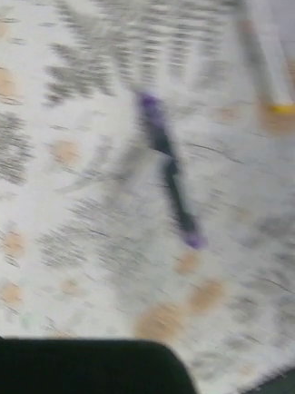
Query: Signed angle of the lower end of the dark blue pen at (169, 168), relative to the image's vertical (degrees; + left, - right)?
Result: -17
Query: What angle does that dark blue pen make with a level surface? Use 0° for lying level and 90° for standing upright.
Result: 1 degree
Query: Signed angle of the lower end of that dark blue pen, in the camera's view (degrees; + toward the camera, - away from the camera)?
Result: -30
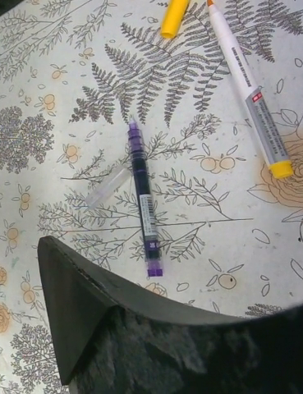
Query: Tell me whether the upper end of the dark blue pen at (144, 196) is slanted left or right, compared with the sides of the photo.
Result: left
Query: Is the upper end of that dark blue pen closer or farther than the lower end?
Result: farther
